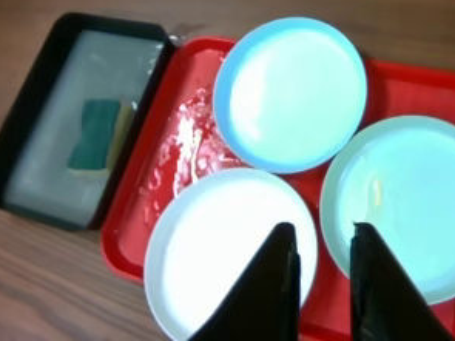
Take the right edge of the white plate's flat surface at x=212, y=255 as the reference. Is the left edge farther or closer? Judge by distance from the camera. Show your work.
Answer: Normal (right, down, forward): (-0.34, -0.22, -0.91)
Result: Farther.
